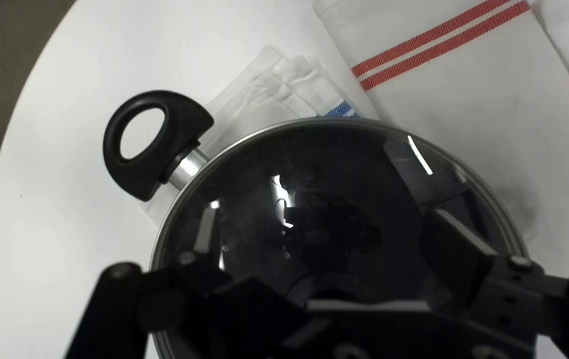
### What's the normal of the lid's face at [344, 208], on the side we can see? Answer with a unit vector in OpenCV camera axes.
(-0.03, -0.12, -0.99)

